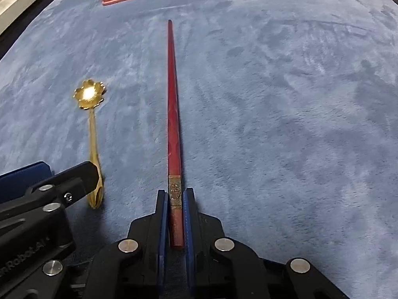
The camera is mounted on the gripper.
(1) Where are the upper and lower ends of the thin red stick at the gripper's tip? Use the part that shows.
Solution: (170,20) and (176,248)
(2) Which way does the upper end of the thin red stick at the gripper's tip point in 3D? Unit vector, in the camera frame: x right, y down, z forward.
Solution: [-0.08, -0.81, 0.58]
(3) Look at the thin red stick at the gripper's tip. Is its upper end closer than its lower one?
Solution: No.
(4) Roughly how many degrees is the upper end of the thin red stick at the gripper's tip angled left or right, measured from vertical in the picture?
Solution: 2° left.
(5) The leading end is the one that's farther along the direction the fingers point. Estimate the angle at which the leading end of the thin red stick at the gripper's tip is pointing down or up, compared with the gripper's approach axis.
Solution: 36° up.
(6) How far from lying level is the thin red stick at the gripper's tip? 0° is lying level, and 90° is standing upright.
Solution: 4°.
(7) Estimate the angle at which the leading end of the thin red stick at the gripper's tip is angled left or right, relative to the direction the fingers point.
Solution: 2° left.
